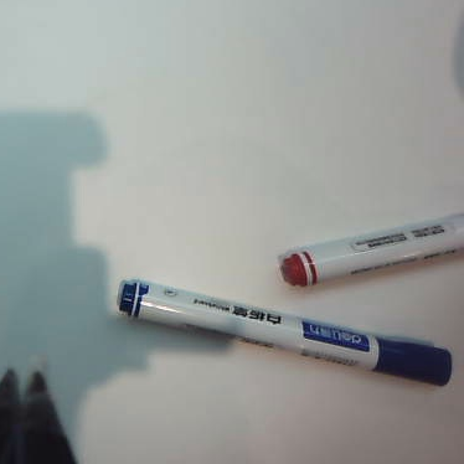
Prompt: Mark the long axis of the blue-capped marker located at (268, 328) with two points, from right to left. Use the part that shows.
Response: (451, 371) and (118, 292)

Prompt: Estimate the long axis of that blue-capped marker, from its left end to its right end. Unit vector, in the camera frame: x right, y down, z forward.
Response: x=0.96, y=0.21, z=0.19

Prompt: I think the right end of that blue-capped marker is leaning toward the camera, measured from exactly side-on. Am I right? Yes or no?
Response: no

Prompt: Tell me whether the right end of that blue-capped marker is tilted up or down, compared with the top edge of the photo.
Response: down

